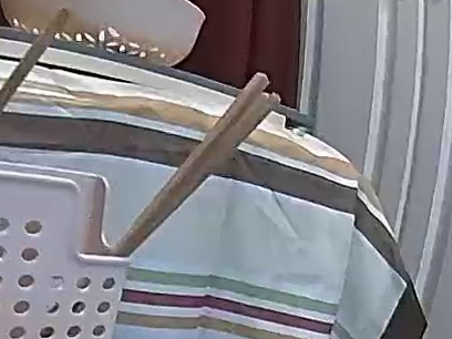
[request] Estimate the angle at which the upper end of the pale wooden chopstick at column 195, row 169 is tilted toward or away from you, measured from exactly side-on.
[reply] Away by 3°
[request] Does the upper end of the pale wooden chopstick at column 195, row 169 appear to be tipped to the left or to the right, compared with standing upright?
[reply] Right
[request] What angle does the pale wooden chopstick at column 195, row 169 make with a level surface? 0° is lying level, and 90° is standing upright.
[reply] 58°
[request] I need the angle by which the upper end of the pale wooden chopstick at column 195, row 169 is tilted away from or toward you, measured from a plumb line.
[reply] Away by 4°
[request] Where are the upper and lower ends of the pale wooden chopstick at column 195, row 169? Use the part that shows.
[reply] column 273, row 83 and column 114, row 256
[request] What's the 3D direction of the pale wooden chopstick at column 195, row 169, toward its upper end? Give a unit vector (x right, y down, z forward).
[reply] [0.69, -0.72, 0.07]
